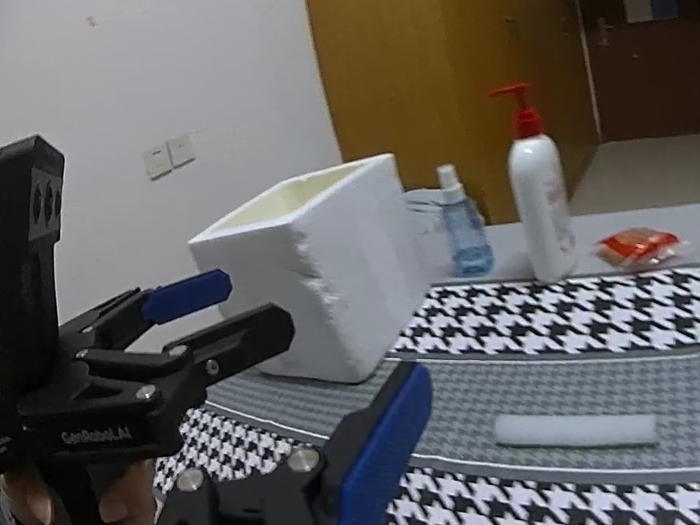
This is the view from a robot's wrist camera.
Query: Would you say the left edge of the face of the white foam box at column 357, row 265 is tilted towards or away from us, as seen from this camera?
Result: Towards us.
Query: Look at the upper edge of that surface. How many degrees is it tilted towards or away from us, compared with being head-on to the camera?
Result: Away from us by 6°.
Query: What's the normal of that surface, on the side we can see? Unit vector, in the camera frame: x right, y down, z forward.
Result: (0.76, -0.07, -0.65)
